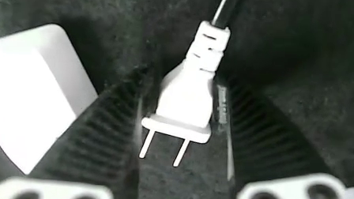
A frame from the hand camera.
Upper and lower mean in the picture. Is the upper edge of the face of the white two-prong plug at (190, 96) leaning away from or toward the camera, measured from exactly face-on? Toward the camera
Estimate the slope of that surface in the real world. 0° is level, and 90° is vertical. 9 degrees
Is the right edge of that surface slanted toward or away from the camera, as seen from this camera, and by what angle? Toward the camera by 9 degrees
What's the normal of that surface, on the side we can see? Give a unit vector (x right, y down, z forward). (-0.16, 0.48, -0.86)
